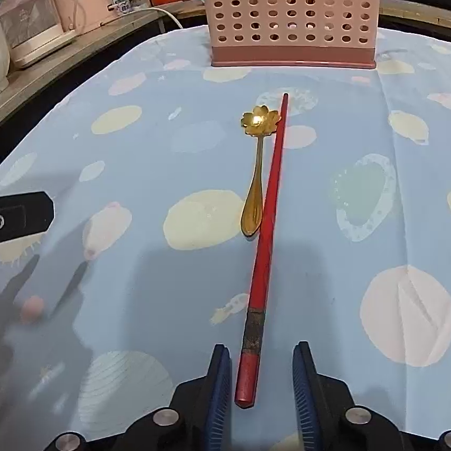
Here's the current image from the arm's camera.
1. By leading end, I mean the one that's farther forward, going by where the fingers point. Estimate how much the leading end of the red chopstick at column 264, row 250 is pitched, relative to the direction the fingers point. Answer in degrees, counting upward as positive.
41
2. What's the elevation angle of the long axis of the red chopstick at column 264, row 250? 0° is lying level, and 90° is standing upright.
1°
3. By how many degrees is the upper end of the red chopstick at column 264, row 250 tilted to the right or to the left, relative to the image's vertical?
To the right by 8°
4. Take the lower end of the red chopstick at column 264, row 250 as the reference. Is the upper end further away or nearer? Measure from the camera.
Further away
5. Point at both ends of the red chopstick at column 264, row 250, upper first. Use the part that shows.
column 285, row 93 and column 243, row 408
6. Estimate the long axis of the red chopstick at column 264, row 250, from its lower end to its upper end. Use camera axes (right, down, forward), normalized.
x=0.18, y=-0.73, z=0.65
